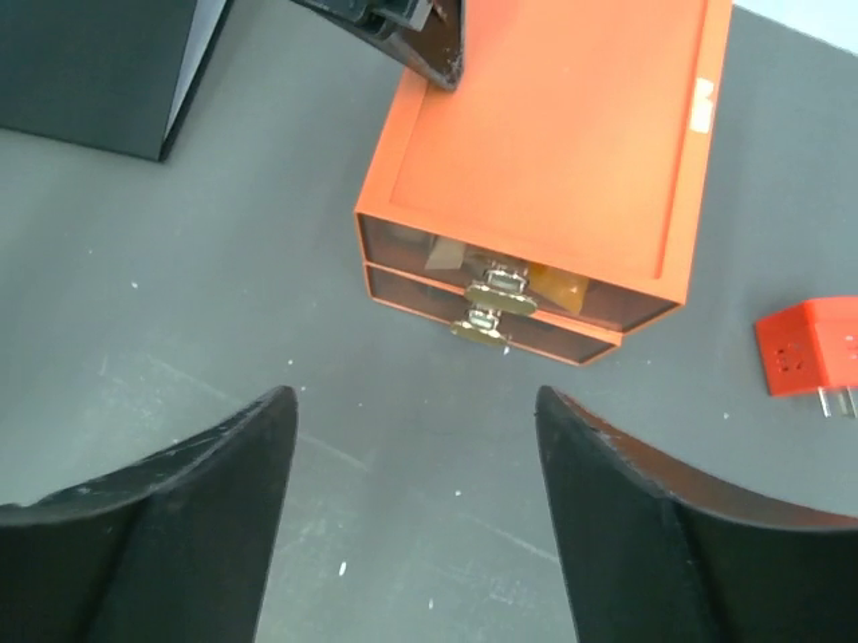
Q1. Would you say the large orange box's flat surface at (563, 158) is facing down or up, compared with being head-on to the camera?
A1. Up.

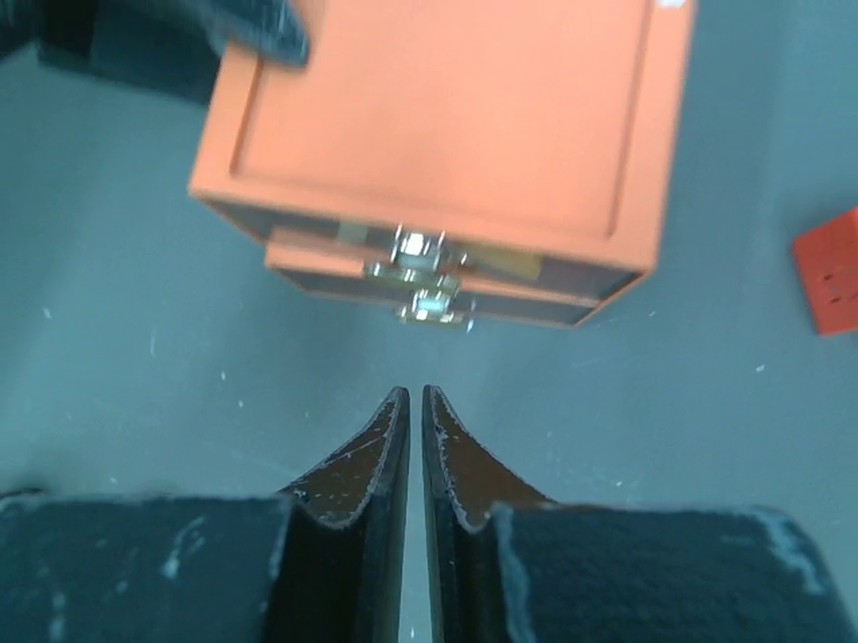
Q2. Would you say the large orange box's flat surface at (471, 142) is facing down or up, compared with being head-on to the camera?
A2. Up.

